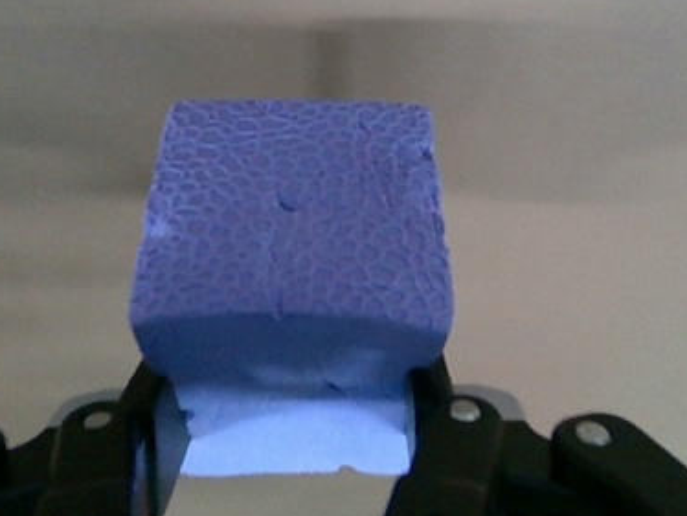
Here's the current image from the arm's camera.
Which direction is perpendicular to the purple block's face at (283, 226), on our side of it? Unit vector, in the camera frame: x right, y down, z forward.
(0.00, -0.60, -0.80)
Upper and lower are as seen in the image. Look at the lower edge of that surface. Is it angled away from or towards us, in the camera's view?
towards us
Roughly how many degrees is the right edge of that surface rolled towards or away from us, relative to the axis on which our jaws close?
0°
